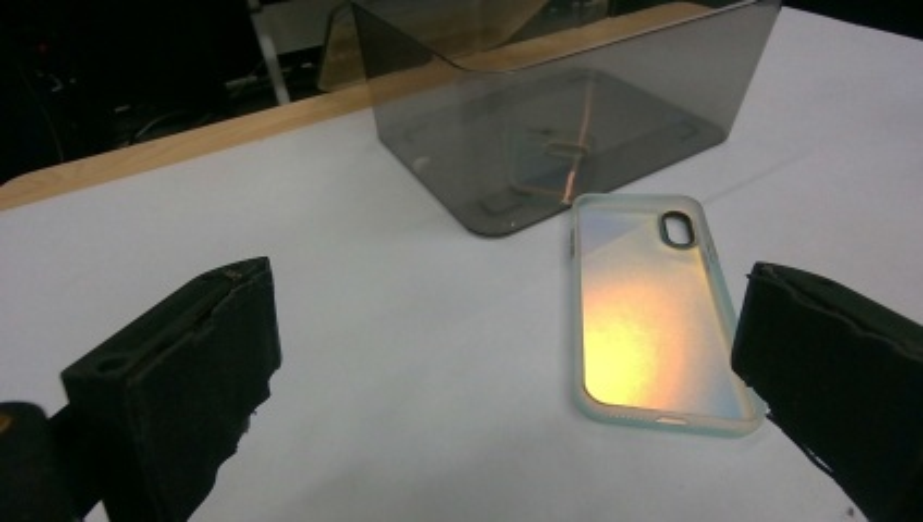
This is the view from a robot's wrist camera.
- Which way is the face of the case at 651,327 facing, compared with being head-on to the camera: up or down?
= up
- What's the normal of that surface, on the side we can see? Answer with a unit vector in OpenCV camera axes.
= [-0.04, -0.72, -0.69]
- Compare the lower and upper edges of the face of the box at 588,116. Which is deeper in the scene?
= the lower edge
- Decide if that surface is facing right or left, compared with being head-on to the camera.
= right
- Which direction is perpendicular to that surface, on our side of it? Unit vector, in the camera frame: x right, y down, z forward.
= [0.49, 0.58, -0.65]
